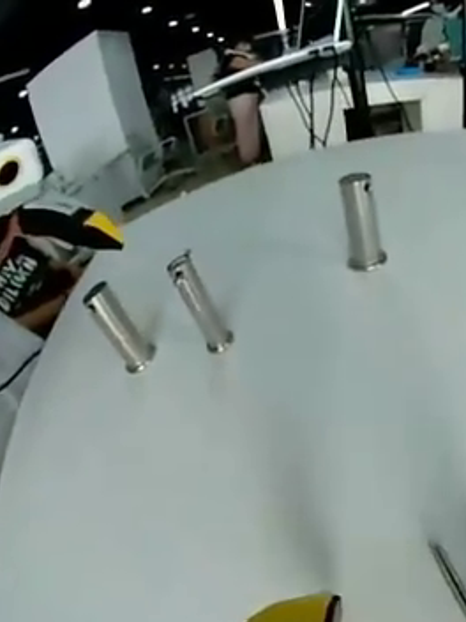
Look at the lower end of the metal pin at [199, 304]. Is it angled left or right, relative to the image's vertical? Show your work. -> Ends: lower [225, 349]; upper [175, 258]
Result: Right.
